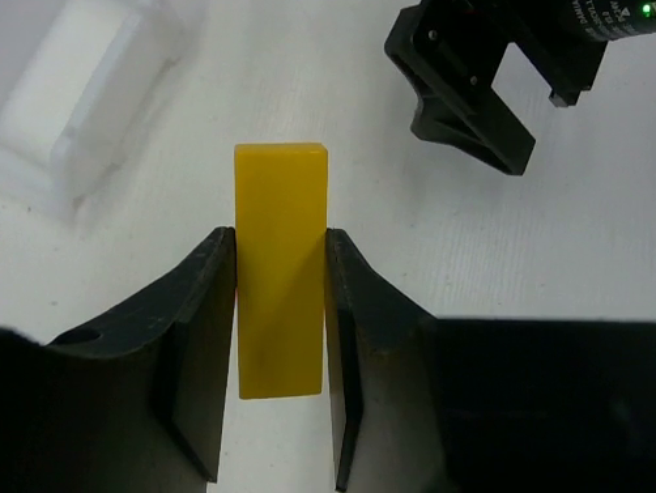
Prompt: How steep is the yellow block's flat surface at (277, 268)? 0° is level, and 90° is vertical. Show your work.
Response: Normal (right, down, forward): [0.23, 0.34, -0.91]
Up: [0.03, -0.09, -1.00]
Result: 28°

